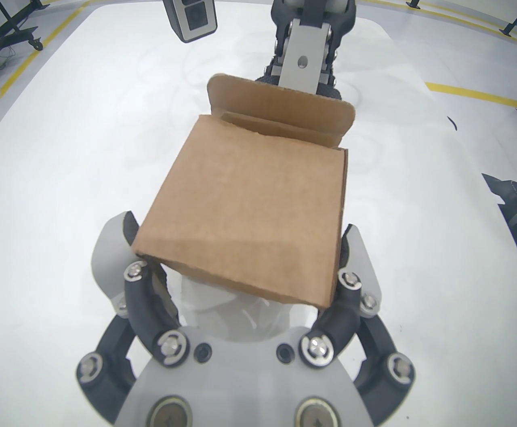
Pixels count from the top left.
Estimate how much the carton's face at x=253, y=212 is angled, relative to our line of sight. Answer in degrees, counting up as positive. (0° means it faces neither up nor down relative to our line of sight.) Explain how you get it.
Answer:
Normal (right, down, forward): x=0.09, y=-0.42, z=-0.90
Result: 25
